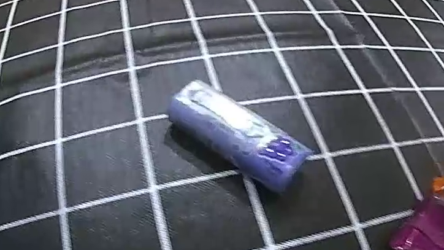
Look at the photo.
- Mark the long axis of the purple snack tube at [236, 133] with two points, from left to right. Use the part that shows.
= [176, 92] and [295, 176]
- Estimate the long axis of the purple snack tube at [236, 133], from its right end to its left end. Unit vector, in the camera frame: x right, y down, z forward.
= (-0.77, -0.54, 0.34)
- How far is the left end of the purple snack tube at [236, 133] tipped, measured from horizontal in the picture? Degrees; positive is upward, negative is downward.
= 35
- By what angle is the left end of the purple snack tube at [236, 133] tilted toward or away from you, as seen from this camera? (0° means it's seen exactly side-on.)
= Away by 18 deg
